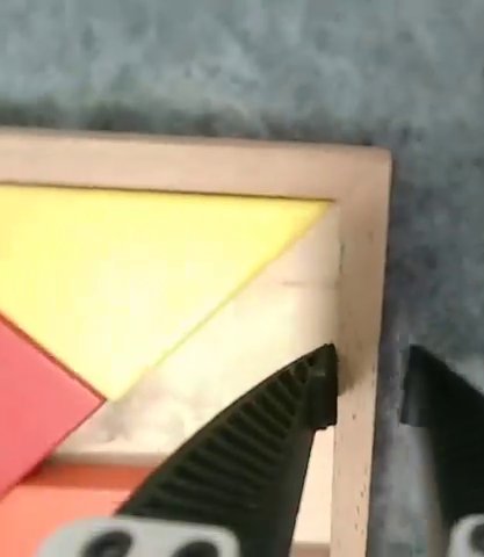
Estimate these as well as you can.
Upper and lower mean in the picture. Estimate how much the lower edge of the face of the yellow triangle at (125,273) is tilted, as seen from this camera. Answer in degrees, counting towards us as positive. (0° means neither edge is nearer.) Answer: -23
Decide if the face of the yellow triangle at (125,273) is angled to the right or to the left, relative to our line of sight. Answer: To the left
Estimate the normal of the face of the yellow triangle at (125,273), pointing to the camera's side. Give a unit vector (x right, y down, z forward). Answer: (-0.25, 0.37, -0.90)
